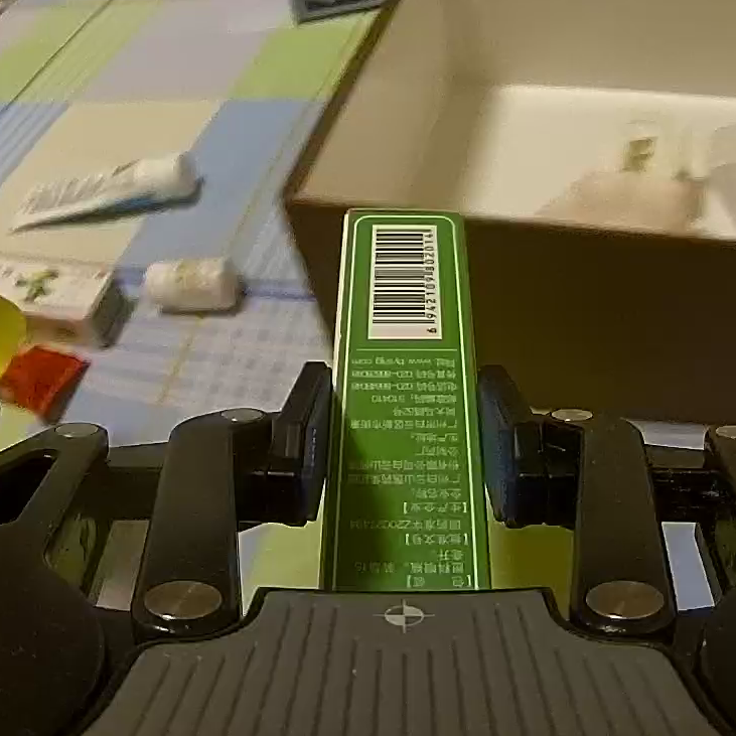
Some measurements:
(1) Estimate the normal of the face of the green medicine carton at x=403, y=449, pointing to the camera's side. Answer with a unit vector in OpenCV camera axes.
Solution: (-0.08, -0.61, -0.79)
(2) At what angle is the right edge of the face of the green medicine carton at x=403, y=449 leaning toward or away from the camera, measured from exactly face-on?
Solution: 3° toward the camera
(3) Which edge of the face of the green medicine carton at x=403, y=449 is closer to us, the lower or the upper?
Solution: the lower edge
